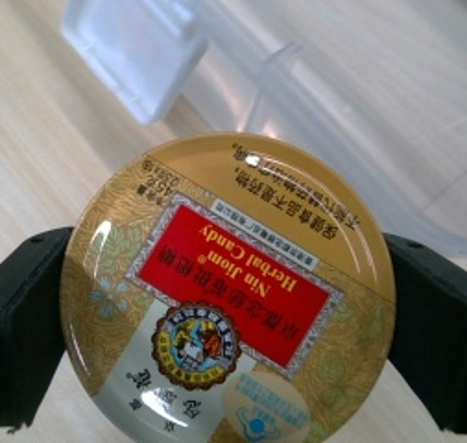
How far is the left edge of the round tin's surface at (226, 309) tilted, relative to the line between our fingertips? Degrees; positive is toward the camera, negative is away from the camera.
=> -3
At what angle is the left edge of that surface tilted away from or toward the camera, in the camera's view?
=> Toward by 4 deg
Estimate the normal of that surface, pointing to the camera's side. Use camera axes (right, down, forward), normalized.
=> x=0.09, y=-0.06, z=-0.99
